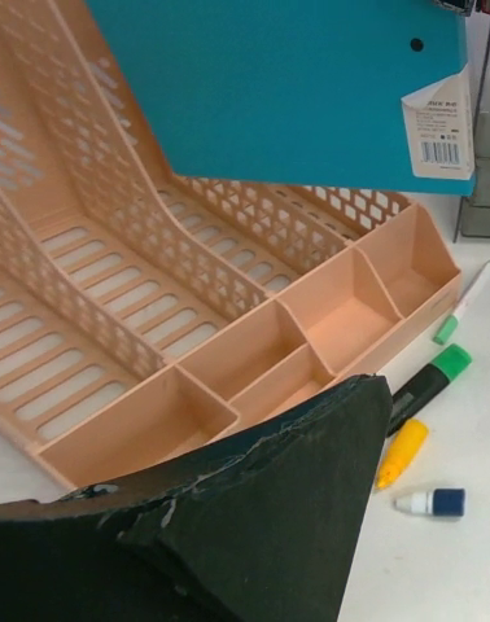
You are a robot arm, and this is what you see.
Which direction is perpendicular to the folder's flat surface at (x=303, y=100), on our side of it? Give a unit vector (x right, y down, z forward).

(-0.46, 0.69, -0.55)

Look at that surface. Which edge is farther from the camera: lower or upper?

lower

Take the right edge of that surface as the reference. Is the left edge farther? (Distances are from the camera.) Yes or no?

yes

